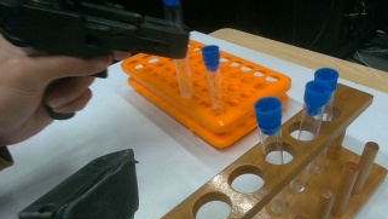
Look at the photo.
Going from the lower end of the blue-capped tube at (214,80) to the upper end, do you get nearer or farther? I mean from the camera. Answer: nearer
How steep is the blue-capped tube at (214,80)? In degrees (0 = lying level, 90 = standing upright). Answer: 85°
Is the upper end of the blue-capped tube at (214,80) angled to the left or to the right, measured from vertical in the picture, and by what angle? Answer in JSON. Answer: {"direction": "left", "degrees": 7}
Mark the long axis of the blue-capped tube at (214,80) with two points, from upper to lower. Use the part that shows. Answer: (209,45) and (218,114)
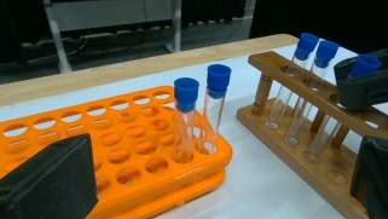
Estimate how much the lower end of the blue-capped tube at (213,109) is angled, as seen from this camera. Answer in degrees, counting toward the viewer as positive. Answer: -36
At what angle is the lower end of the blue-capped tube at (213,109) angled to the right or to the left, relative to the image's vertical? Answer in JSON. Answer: {"direction": "left", "degrees": 10}
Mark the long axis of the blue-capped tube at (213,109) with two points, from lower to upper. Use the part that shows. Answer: (205,153) and (221,64)
